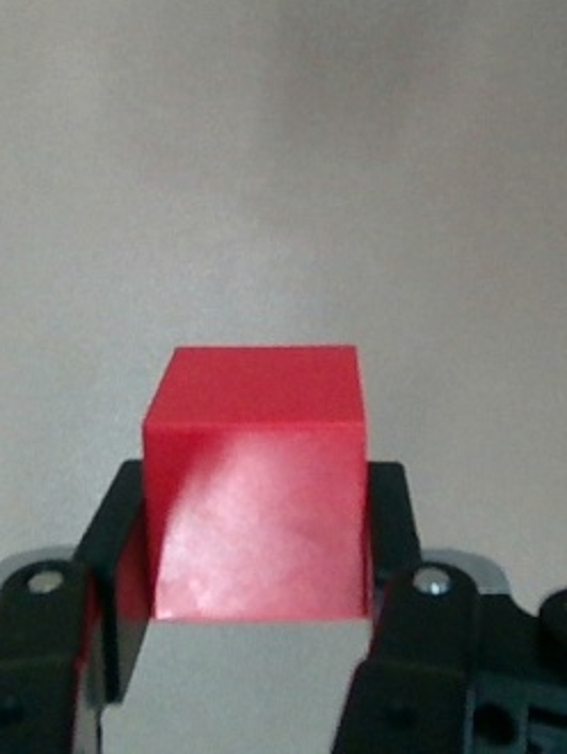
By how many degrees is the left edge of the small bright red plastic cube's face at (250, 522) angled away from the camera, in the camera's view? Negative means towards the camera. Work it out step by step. Normal (right, down, forward): [-0.07, 0.31, -0.95]
Result: 7
